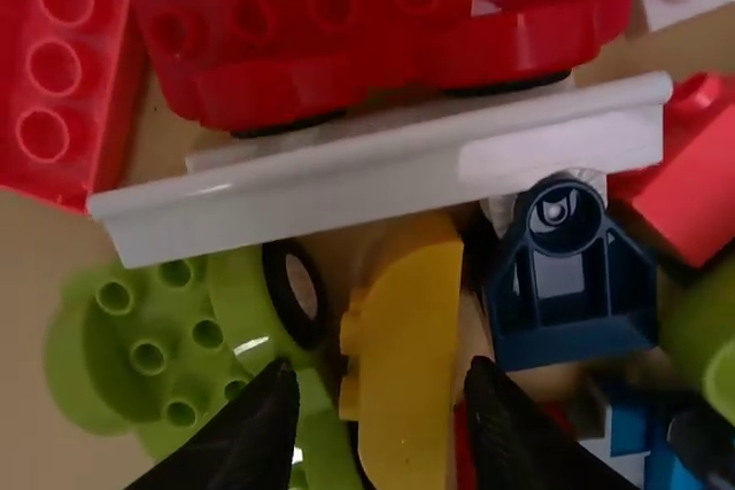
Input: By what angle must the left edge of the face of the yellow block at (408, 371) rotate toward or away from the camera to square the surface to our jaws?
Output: turn it toward the camera by 5°
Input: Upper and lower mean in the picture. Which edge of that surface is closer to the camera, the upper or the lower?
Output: upper
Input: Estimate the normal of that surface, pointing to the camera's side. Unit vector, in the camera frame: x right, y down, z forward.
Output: (-0.11, 0.28, -0.95)
